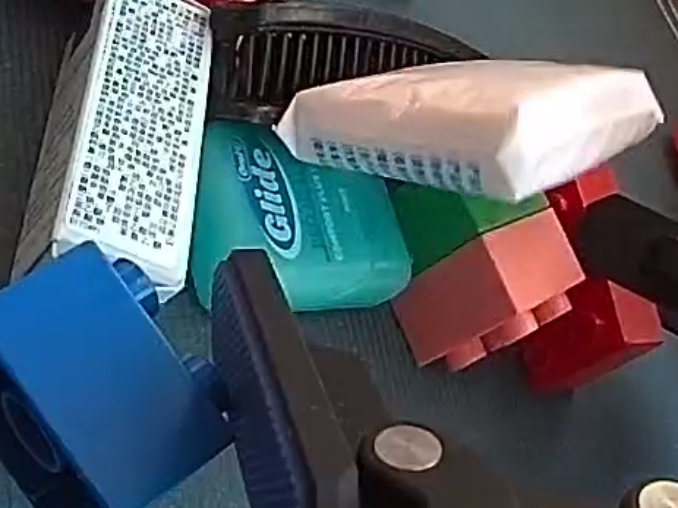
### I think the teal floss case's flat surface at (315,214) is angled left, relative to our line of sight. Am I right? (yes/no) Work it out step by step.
Normal (right, down, forward): (0.61, -0.43, -0.67)
Result: no

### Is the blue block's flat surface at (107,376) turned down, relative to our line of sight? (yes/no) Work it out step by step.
Normal (right, down, forward): (0.41, -0.41, -0.82)
Result: no

